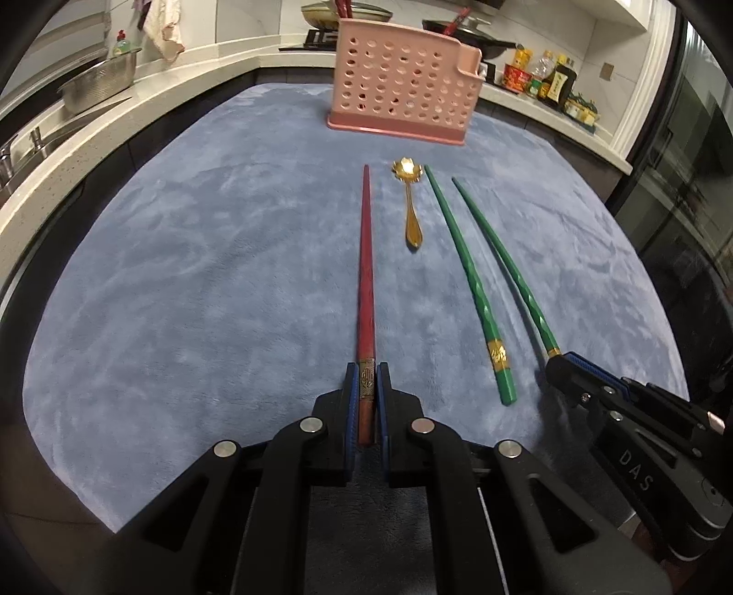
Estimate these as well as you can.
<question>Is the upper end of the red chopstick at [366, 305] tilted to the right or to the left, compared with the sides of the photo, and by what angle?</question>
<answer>0 deg.</answer>
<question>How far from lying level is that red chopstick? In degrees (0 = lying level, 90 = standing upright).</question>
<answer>4 deg.</answer>
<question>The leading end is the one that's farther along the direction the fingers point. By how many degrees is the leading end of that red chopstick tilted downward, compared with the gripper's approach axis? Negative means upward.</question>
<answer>-36</answer>
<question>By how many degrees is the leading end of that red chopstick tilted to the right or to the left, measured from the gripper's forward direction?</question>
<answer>0 deg.</answer>
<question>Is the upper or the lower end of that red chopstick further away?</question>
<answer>The upper end.</answer>
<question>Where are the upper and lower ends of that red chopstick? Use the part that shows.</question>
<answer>[366, 164] and [366, 445]</answer>
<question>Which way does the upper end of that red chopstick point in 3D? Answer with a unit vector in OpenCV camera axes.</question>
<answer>x=0.00, y=-0.78, z=0.62</answer>
